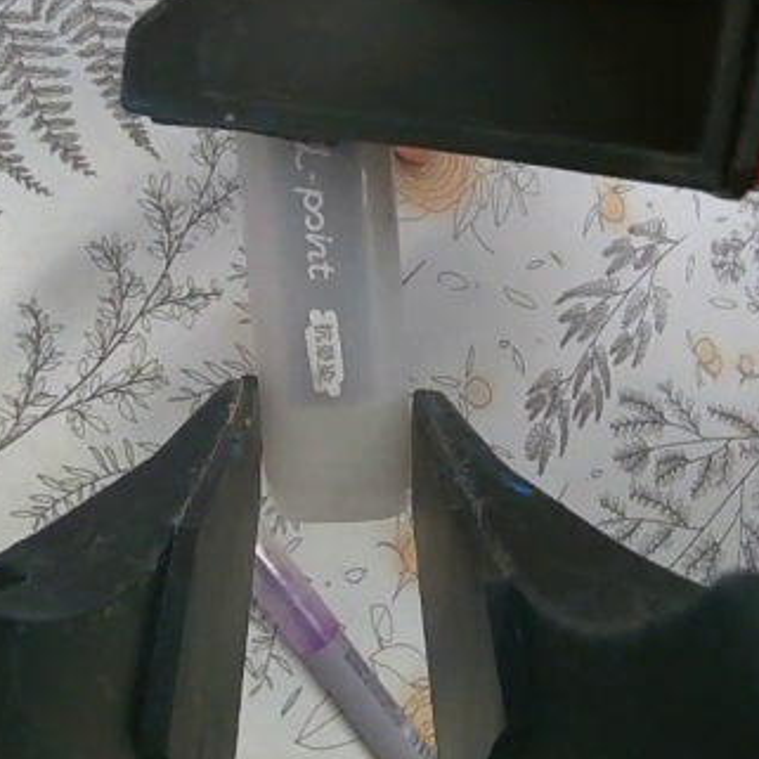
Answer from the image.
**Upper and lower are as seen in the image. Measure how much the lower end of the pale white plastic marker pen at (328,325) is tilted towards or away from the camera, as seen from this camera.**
0°.

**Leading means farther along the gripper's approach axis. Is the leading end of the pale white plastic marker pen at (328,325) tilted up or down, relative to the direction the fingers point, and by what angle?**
38° up.

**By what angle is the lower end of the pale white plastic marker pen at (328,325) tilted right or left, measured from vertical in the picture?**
3° right.

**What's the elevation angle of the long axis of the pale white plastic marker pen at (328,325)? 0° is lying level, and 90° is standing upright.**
10°.

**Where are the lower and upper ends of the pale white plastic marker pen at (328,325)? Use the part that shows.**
(339,522) and (317,129)

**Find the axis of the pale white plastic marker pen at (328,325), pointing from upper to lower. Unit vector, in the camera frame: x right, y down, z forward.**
[0.06, 1.00, 0.05]

